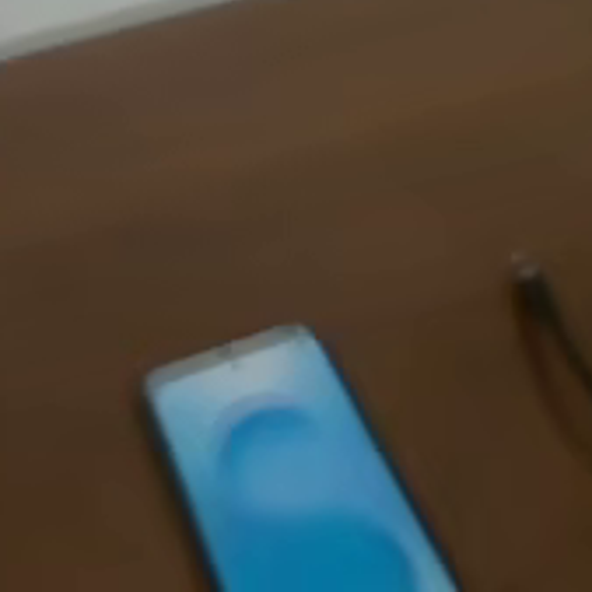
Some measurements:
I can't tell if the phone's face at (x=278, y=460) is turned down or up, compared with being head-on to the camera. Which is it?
up
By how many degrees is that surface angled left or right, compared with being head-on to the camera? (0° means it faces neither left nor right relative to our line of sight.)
3° left
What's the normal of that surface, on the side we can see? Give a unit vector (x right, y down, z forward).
(-0.04, -0.64, -0.77)
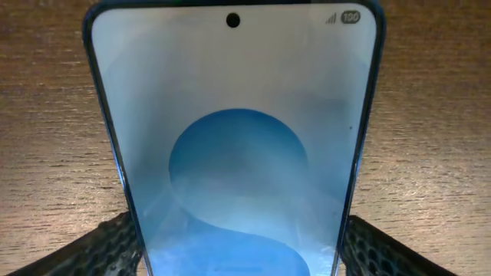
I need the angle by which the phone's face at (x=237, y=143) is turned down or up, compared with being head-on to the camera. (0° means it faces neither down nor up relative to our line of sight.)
24° down
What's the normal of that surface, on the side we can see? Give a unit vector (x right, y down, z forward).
(0.02, 0.39, -0.92)
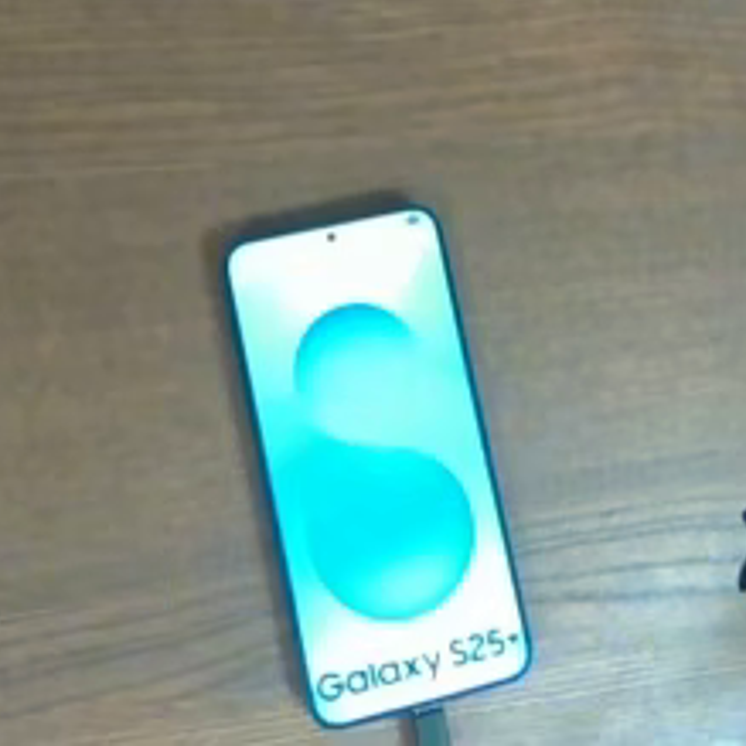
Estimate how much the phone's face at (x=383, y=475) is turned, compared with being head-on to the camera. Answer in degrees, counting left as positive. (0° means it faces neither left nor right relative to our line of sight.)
-13
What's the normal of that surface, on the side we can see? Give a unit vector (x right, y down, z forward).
(0.22, 0.06, -0.97)
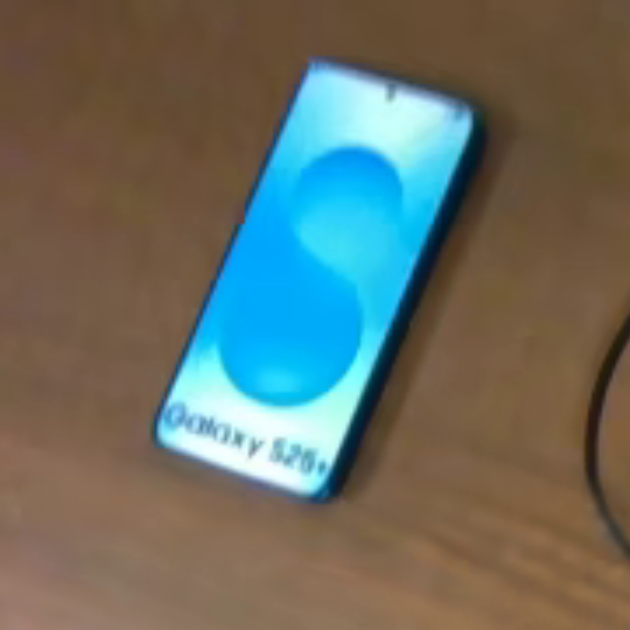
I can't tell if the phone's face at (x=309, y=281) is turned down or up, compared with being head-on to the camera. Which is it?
up
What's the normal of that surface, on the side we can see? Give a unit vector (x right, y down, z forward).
(-0.51, -0.37, -0.78)
